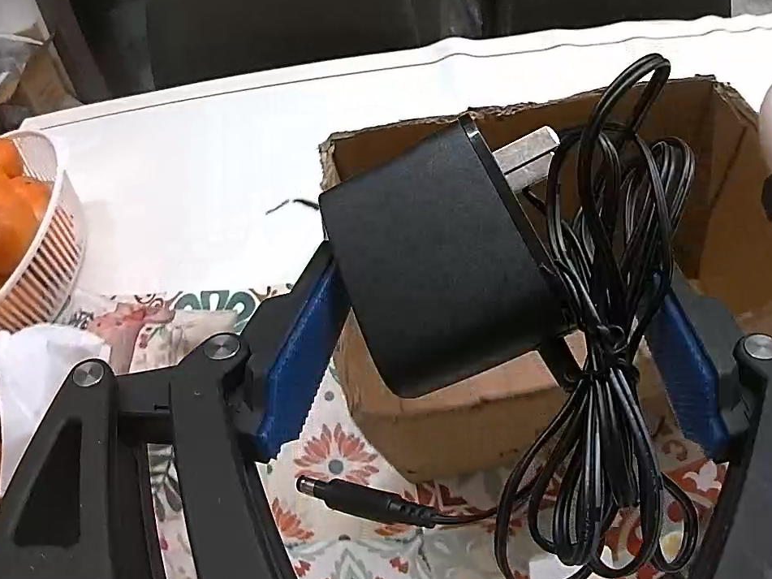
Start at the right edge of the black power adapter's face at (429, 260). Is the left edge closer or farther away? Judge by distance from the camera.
Farther away.
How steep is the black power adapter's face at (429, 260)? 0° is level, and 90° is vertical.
19 deg.
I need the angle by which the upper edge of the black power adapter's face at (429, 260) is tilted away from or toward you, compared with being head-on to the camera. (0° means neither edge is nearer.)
Away by 16 deg.
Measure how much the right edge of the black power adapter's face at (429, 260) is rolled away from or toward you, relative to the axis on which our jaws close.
Toward by 7 deg.
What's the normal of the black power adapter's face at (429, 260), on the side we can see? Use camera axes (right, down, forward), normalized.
x=-0.30, y=-0.21, z=-0.93
